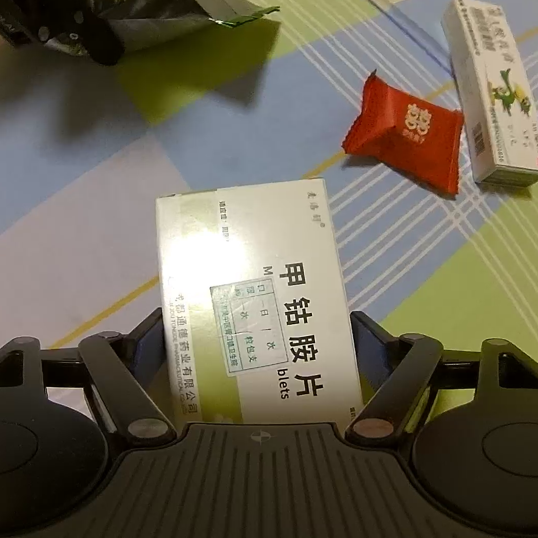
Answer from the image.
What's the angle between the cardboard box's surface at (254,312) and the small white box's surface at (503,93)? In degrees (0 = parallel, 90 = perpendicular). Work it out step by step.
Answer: Normal (right, down, forward): x=0.01, y=-0.22, z=-0.98
Other normal: x=-0.05, y=-0.14, z=-0.99
Result: 6 degrees.
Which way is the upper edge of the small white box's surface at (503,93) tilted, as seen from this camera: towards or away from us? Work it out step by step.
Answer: Normal (right, down, forward): x=-0.05, y=-0.14, z=-0.99
Result: Away.
